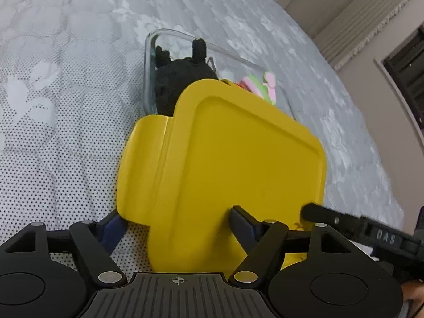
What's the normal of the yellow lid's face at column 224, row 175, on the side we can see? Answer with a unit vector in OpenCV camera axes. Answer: (0.56, -0.03, -0.83)
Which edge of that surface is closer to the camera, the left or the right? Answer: left
